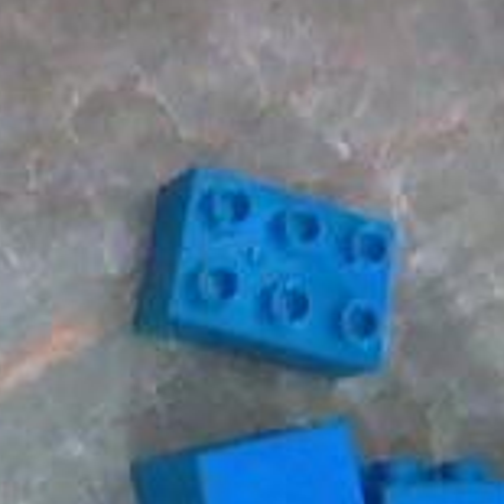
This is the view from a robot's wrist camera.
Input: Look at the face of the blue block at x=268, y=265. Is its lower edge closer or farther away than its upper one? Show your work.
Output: Normal (right, down, forward): [0.41, -0.19, -0.89]
Result: Closer.
